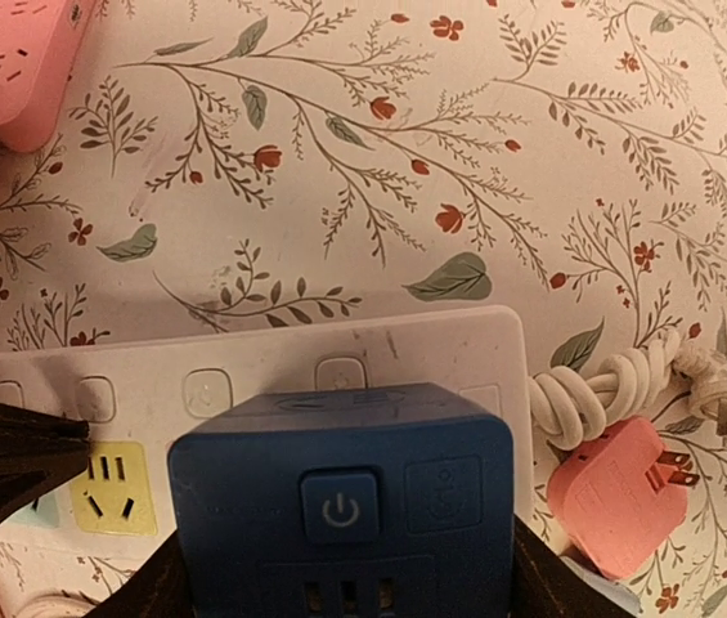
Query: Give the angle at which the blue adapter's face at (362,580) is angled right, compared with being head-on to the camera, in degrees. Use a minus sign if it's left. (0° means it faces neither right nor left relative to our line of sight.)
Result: 0
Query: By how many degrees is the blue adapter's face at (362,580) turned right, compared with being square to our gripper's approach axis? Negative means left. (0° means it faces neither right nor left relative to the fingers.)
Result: -2
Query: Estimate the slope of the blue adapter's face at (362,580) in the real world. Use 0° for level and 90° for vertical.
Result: 4°
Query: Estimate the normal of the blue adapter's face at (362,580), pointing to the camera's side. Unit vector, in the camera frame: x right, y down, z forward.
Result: (0.00, -0.12, -0.99)
